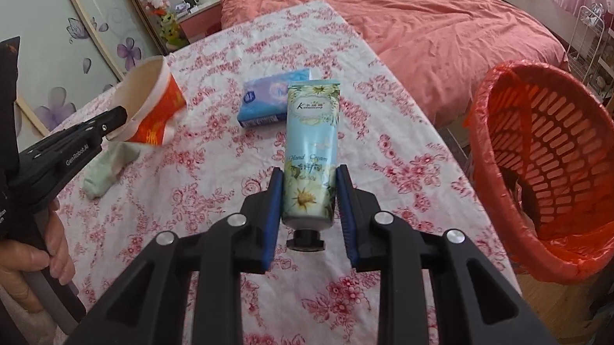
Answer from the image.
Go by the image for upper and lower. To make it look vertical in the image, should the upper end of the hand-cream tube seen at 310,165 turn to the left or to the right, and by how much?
turn it left by 4°
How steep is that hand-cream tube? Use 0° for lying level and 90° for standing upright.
1°
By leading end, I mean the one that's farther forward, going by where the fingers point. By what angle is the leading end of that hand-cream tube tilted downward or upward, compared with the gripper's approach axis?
up by 33°
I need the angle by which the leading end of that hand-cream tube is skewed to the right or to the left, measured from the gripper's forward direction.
right by 4°
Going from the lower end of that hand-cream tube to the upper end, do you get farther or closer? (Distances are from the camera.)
farther
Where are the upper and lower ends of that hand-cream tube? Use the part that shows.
316,78 and 304,251
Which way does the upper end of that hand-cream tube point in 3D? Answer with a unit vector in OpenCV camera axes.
[0.07, -0.87, 0.48]
